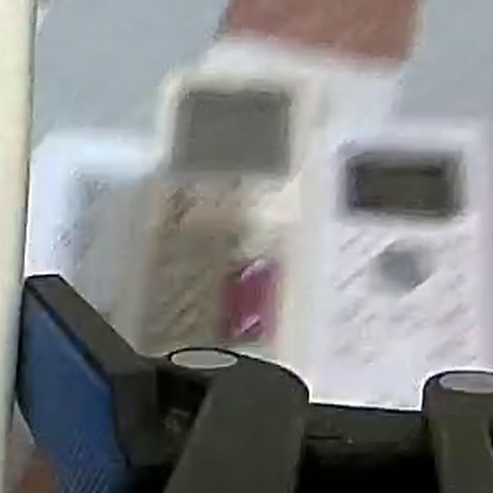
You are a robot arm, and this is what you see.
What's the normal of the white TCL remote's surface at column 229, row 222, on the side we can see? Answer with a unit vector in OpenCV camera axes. x=0.01, y=-0.58, z=-0.81
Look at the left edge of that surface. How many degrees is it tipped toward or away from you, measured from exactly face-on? 0 degrees
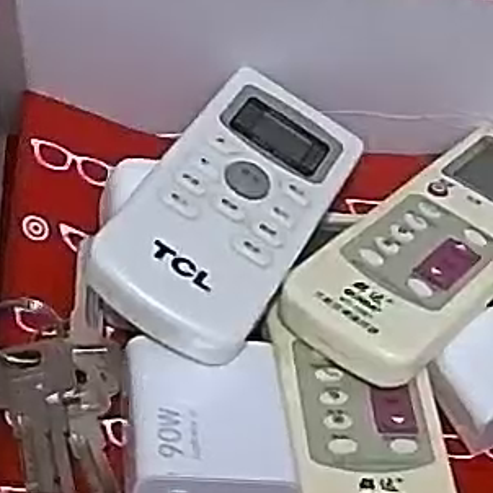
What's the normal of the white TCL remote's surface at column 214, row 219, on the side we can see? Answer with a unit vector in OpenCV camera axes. x=0.37, y=-0.60, z=-0.71
